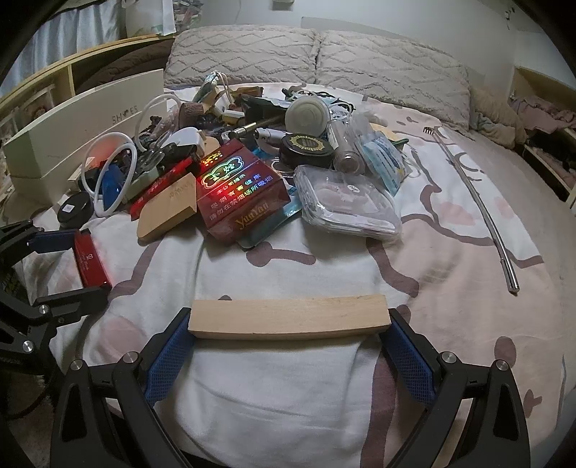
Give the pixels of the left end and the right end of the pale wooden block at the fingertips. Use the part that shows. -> x=188, y=320 and x=389, y=311
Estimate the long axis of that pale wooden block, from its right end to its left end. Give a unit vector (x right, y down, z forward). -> x=-1.00, y=0.04, z=-0.01
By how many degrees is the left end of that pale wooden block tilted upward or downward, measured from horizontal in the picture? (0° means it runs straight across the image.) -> 2 degrees down
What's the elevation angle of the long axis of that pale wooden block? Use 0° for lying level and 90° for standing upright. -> 3 degrees
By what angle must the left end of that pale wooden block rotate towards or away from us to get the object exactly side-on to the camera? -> 0 degrees
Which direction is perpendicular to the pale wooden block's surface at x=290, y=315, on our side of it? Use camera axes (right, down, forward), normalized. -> x=-0.02, y=-0.70, z=-0.71
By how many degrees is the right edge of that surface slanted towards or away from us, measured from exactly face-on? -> 1 degree towards
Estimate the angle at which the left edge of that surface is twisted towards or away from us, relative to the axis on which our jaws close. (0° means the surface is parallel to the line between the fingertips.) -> 1 degree away
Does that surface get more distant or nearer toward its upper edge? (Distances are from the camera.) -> more distant
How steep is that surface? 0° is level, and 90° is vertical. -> 3 degrees
